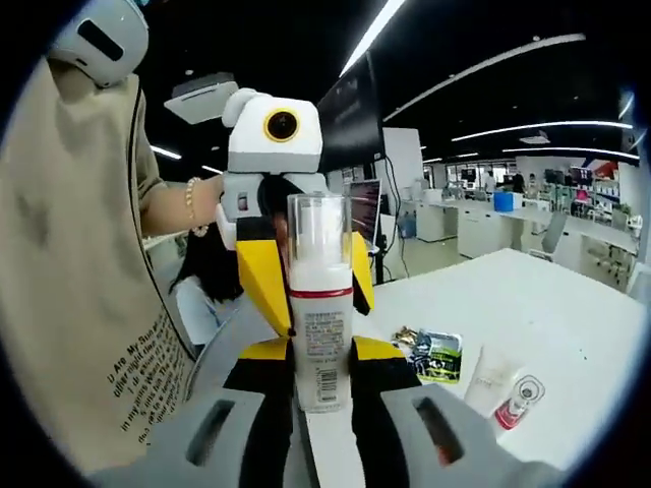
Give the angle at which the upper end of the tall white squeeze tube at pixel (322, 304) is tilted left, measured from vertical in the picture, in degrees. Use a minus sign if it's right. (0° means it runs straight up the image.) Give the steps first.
Ends: upper (322, 194); lower (321, 412)
Result: 0

